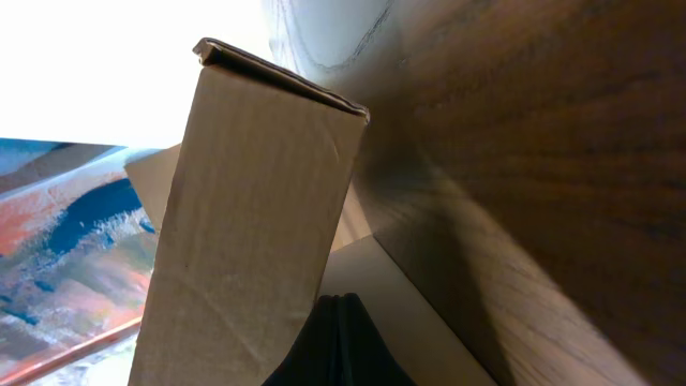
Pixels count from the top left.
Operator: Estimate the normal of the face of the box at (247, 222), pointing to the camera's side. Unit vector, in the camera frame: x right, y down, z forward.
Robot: [0.16, 0.27, -0.95]
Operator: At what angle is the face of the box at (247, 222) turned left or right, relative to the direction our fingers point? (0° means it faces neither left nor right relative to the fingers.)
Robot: Right by 9 deg.
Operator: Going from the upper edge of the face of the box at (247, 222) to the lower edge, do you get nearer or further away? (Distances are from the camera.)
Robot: Further away.
